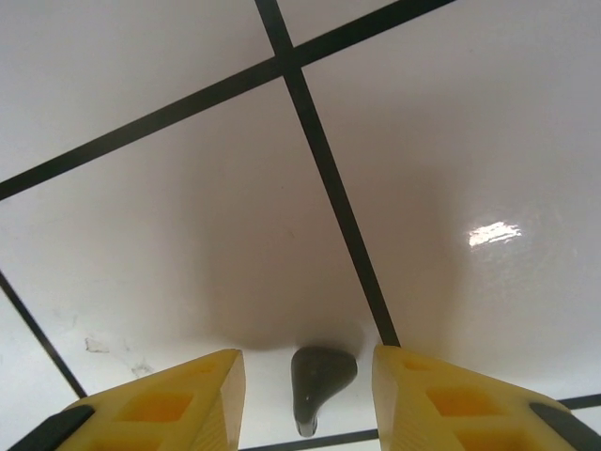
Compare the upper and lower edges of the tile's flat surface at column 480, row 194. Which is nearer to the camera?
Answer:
The upper edge
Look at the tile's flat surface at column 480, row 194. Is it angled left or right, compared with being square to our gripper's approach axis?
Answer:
Left
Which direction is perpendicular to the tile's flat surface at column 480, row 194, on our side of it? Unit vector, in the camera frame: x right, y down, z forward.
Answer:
x=-0.15, y=0.35, z=-0.92
